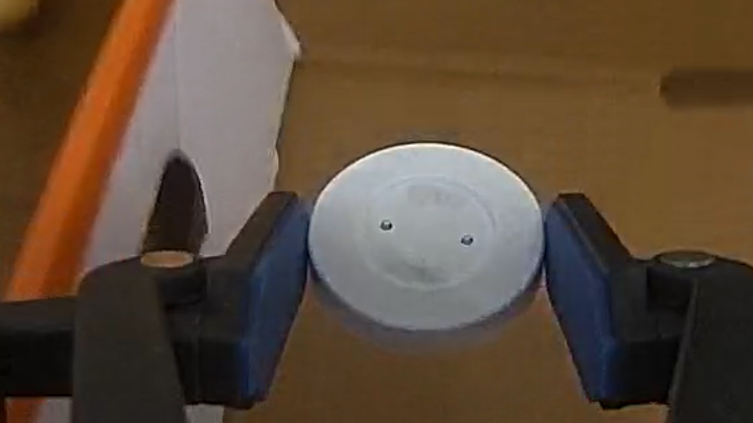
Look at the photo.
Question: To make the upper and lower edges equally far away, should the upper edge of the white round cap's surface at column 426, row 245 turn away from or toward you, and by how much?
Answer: Turn it toward me by 36°.

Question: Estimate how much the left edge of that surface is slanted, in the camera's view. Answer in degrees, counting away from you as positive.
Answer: 0

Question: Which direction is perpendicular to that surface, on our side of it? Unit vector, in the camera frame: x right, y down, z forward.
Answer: x=-0.03, y=-0.61, z=-0.79

